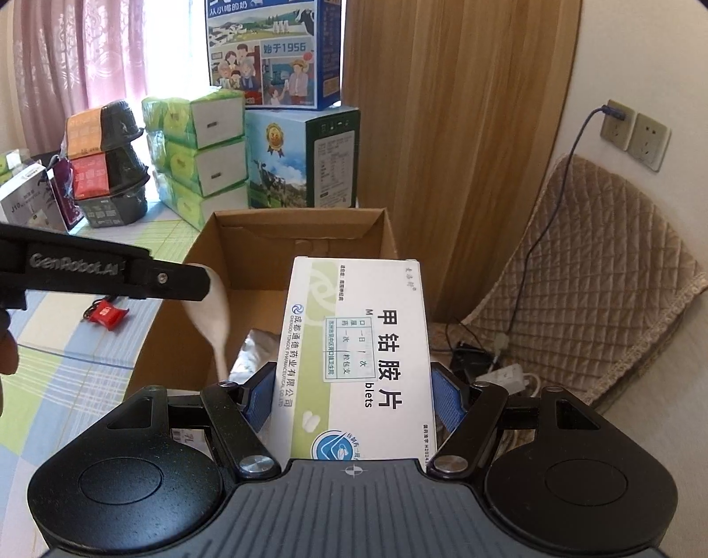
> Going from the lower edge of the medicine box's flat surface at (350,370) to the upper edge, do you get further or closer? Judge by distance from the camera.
further
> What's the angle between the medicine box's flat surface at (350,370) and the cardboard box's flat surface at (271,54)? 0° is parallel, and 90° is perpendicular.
80°
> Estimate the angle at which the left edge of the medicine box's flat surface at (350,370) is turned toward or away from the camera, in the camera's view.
1° toward
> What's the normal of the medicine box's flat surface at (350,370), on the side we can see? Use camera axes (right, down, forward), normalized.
(0.02, -0.61, -0.79)
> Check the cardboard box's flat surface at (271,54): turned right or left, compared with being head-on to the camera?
left
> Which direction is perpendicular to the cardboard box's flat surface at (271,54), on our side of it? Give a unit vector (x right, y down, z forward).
(-0.31, 0.63, -0.71)
